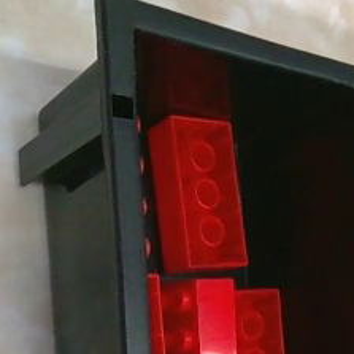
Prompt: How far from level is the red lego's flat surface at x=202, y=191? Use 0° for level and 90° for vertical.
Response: 1 deg

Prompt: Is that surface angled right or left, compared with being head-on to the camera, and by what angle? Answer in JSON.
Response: {"direction": "right", "degrees": 35}

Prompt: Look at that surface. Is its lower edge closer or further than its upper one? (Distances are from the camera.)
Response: Closer

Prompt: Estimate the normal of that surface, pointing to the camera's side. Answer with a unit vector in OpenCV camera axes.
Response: [0.52, -0.23, -0.82]

